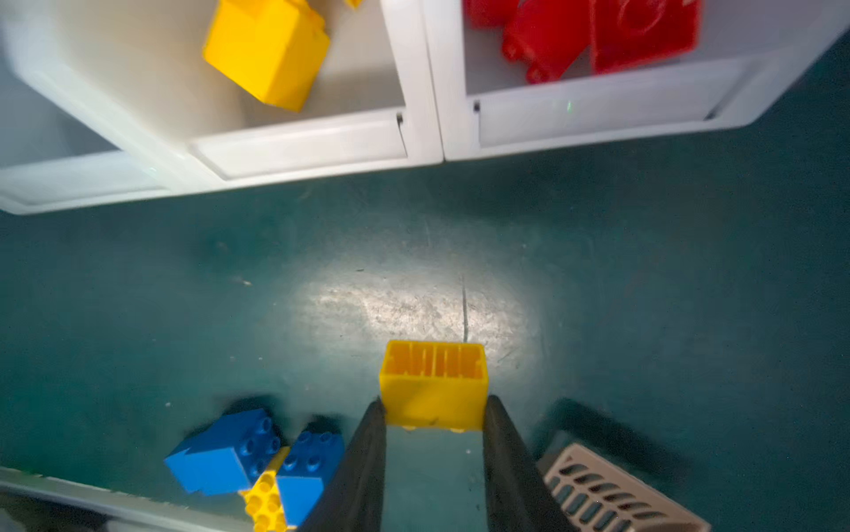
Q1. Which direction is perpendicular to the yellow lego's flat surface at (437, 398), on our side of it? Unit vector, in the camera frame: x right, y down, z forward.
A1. x=-0.08, y=0.37, z=-0.93

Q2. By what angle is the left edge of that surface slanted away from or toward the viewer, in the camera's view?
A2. Away by 3°

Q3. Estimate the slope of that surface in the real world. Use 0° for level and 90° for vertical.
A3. 5°

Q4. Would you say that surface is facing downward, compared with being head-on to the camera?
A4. Yes

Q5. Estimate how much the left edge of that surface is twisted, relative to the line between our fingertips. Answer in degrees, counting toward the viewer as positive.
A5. -5

